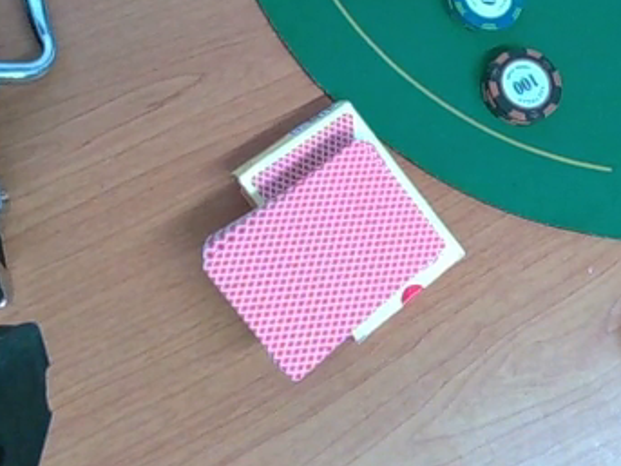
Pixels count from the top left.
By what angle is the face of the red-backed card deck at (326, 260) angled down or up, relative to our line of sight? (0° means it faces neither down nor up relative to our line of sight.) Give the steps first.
Normal (right, down, forward): x=0.10, y=-0.14, z=-0.98
Result: 6 degrees up

